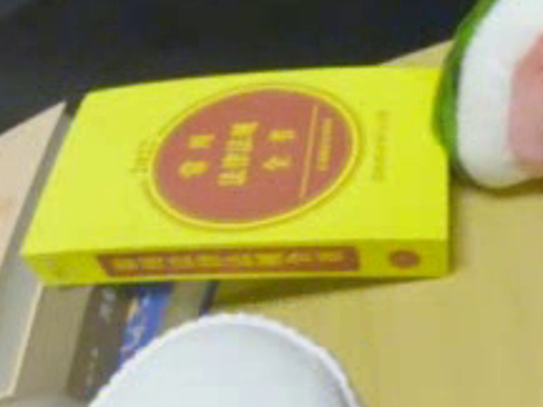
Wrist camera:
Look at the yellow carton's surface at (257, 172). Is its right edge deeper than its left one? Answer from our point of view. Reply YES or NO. NO
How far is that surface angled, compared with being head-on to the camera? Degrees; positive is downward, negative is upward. -44
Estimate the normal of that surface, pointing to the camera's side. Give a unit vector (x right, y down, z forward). [-0.19, -0.64, -0.74]
